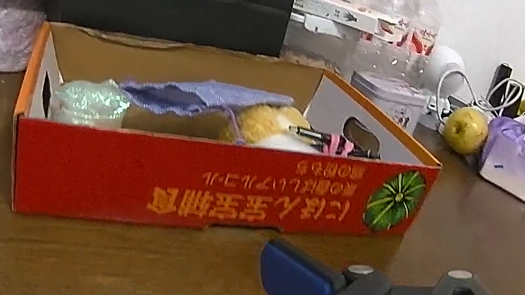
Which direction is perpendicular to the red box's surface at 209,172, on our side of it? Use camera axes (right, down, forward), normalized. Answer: [0.32, 0.53, -0.79]
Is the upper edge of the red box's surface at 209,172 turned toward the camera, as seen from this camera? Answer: yes
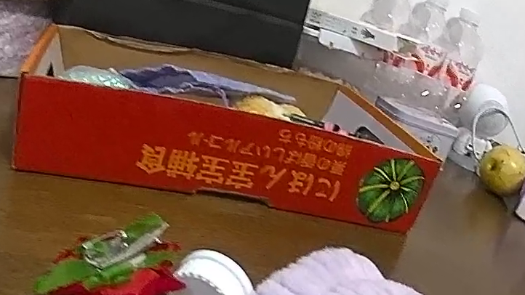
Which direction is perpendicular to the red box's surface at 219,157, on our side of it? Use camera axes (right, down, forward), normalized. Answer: [0.23, 0.41, -0.88]
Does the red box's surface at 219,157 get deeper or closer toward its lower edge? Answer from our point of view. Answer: deeper
